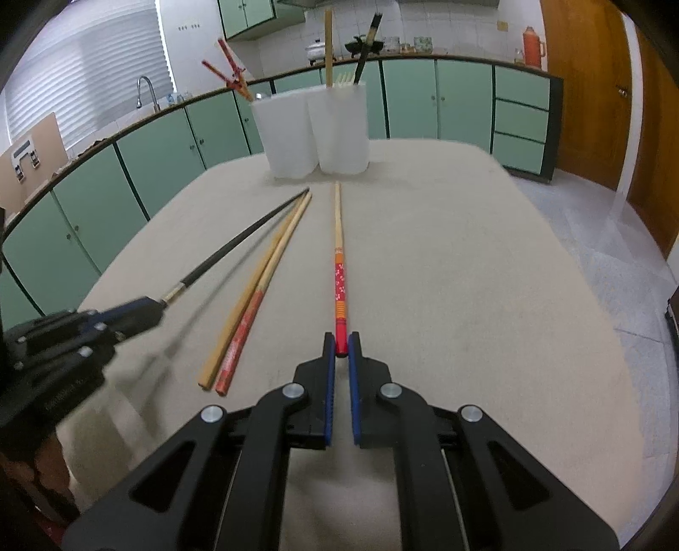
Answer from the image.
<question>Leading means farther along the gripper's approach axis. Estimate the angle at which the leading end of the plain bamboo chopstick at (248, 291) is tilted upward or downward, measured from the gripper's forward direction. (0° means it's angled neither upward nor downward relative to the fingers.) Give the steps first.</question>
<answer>Ends: upper (302, 196); lower (203, 389)
Axis, lower to upper (right, down, forward): x=0.17, y=-0.69, z=0.70
Fingers: x=0.00, y=-0.25, z=0.97
Result: 31° up</answer>
